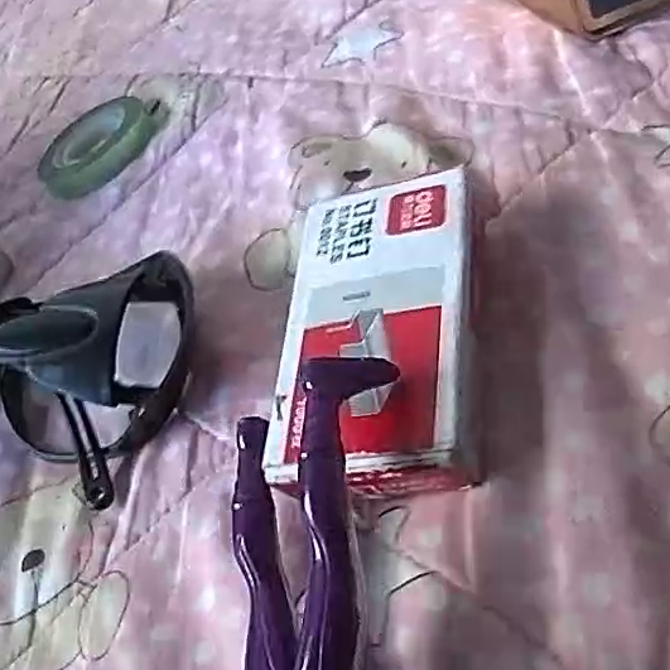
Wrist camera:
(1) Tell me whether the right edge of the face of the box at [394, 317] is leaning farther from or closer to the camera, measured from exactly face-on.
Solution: closer to the camera
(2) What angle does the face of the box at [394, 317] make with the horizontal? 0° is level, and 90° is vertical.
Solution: 5°
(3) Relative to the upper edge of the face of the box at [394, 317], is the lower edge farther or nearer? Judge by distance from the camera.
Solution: nearer
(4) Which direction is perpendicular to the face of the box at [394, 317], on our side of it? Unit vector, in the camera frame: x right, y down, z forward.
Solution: [-0.41, -0.53, -0.75]
